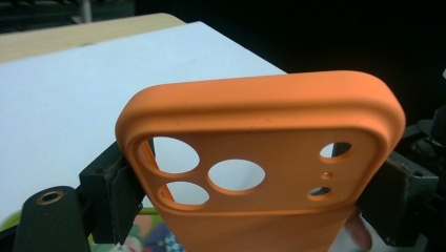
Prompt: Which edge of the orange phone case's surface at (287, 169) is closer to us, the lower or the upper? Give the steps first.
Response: Normal (right, down, forward): x=-0.04, y=0.66, z=-0.75
Result: the upper edge

